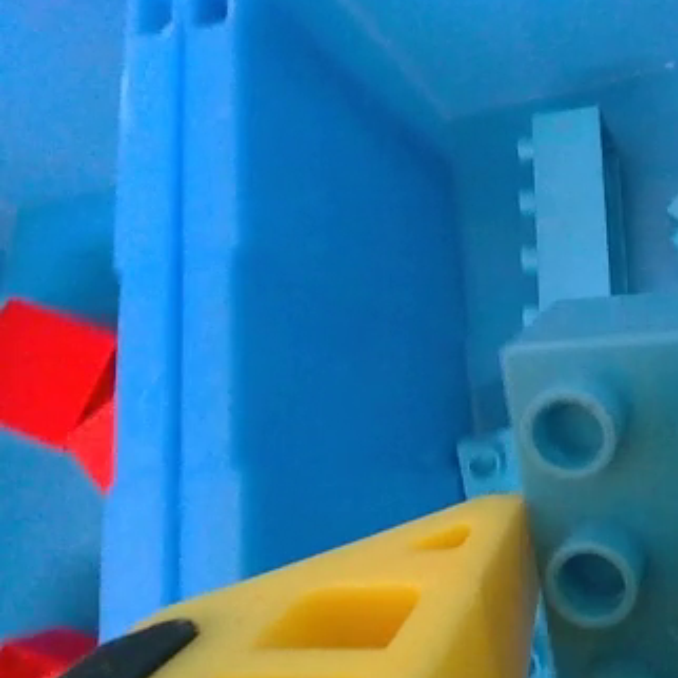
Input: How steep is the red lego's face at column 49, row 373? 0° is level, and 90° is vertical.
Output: 2 deg
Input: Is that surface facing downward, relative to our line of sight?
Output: No
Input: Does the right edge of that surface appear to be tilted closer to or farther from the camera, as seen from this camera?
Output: Closer to the camera
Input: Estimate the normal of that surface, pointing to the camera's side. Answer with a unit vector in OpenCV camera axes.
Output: [-0.48, -0.13, -0.87]
